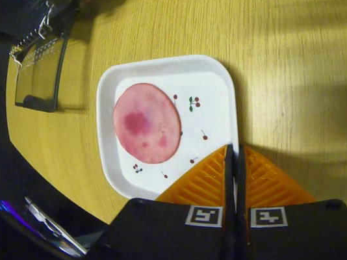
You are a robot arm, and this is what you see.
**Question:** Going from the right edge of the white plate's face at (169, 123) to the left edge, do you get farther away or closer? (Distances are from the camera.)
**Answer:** Farther away.

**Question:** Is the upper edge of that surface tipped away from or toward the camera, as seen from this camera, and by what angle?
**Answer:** 7° toward the camera.

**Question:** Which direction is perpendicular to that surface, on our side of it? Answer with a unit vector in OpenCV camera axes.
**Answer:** [-0.50, 0.13, -0.86]

